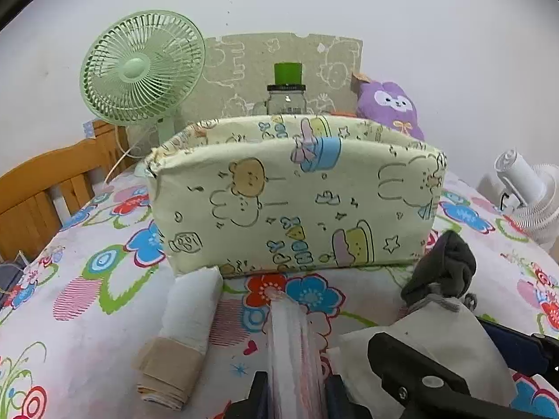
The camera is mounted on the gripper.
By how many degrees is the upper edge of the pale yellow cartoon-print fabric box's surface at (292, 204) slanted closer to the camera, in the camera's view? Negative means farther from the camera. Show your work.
Normal (right, down, forward): x=0.12, y=0.45, z=-0.88
Result: 26
